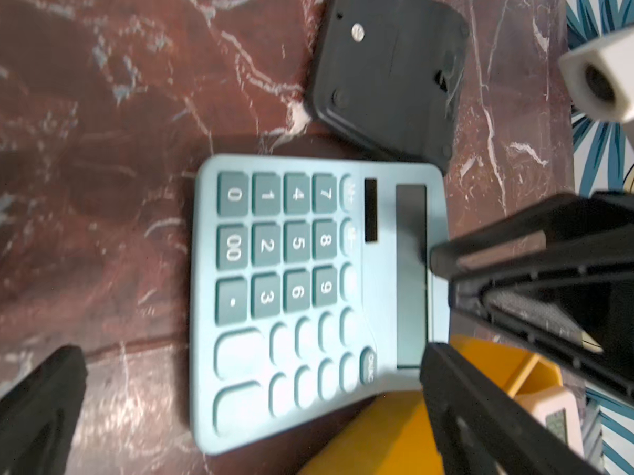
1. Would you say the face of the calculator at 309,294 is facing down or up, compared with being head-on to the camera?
down
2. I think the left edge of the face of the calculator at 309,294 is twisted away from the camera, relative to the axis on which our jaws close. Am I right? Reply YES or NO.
NO
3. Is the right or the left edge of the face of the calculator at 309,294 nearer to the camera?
left
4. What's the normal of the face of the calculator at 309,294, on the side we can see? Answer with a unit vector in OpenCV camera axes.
(0.61, 0.11, -0.78)
